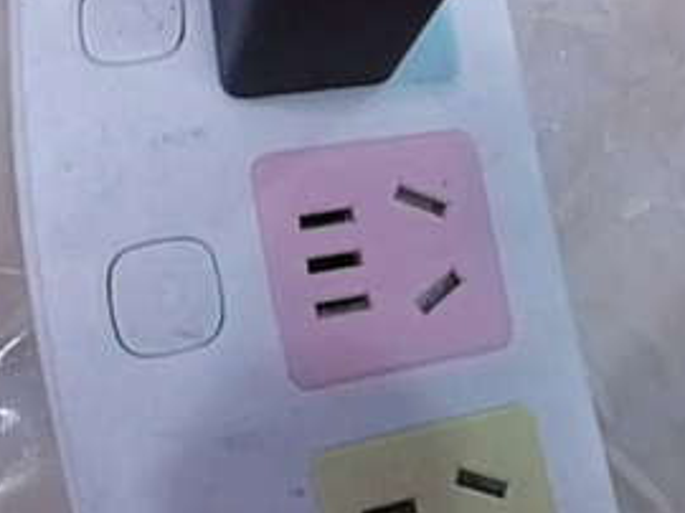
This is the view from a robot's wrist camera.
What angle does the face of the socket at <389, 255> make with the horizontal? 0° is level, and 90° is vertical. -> 2 degrees
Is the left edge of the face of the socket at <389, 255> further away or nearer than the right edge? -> Nearer
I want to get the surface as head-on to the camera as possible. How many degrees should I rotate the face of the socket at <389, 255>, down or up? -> Turn it down by 13 degrees
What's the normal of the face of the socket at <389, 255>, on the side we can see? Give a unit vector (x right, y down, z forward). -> (0.23, -0.22, -0.95)
